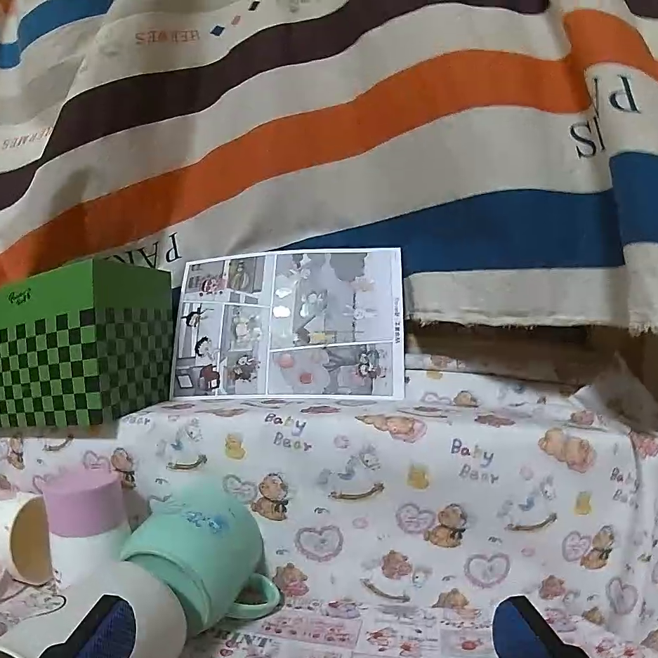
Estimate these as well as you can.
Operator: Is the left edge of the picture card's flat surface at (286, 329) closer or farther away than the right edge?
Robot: farther away
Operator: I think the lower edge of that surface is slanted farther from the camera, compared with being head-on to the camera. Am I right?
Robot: no
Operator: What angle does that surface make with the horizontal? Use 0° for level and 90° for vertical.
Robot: 73 degrees
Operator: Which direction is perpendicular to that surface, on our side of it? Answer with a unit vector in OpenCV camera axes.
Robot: [-0.08, -0.36, -0.93]
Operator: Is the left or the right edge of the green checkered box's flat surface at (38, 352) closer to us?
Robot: the right edge
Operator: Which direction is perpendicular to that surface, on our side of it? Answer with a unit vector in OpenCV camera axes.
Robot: [-0.13, 0.01, -0.99]
